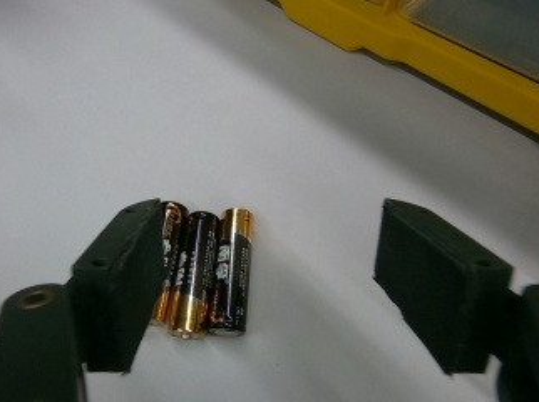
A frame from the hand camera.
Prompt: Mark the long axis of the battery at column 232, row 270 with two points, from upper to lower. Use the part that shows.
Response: column 238, row 208 and column 225, row 335

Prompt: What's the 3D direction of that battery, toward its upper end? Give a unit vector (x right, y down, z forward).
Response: [0.05, -0.87, 0.50]

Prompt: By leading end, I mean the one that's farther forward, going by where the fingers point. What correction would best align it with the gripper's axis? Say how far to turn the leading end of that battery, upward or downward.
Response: turn it 43° downward

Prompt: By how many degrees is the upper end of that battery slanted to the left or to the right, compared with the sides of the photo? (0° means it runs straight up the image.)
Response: 6° to the right

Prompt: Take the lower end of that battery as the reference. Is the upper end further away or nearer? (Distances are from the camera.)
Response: further away

